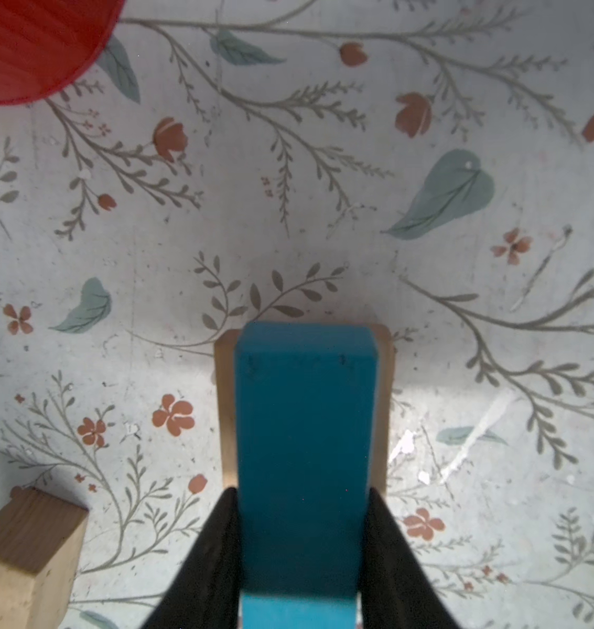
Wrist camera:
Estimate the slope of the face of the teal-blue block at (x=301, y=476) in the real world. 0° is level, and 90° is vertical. 4 degrees
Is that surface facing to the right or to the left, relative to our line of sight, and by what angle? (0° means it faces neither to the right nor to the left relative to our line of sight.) 3 degrees to the left
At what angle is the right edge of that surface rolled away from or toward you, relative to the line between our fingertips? 3 degrees toward me
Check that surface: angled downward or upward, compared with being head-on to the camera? downward
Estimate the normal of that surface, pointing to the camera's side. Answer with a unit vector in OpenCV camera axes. x=-0.06, y=0.28, z=-0.96
